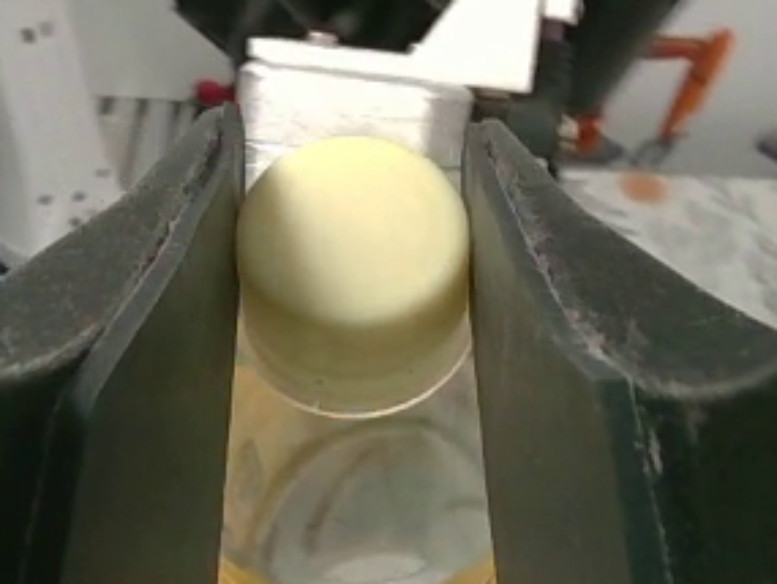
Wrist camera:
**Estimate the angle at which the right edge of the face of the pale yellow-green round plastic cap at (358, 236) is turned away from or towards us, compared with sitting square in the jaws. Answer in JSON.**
{"direction": "towards", "degrees": 1}

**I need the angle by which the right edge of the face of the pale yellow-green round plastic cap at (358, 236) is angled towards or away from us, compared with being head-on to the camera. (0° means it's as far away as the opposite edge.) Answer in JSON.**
{"direction": "towards", "degrees": 1}

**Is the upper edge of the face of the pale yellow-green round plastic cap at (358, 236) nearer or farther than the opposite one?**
farther

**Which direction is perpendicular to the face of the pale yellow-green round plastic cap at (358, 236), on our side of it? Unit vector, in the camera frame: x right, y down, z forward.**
(0.00, -0.39, -0.92)

